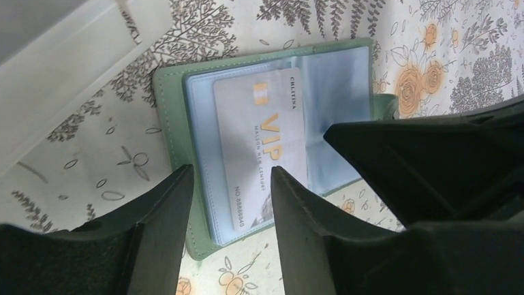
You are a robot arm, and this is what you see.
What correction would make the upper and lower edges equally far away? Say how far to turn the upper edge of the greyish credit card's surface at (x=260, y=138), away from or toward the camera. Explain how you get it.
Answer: Normal (right, down, forward): [0.57, 0.14, -0.81]
Result: Turn it 8° away from the camera.
